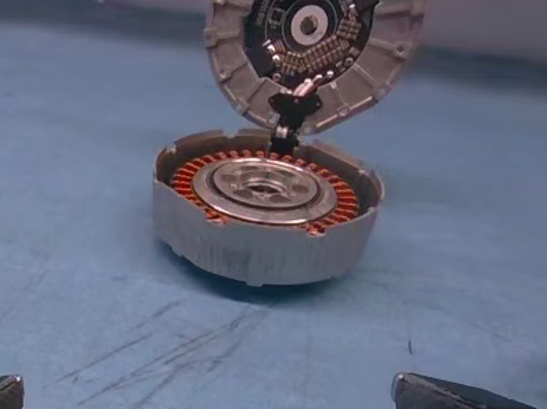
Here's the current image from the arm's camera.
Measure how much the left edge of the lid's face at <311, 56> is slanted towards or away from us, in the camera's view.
Away by 3°.
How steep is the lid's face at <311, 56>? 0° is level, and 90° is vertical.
74°.
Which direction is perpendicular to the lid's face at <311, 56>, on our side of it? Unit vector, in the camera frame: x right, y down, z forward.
[-0.11, 0.22, -0.97]
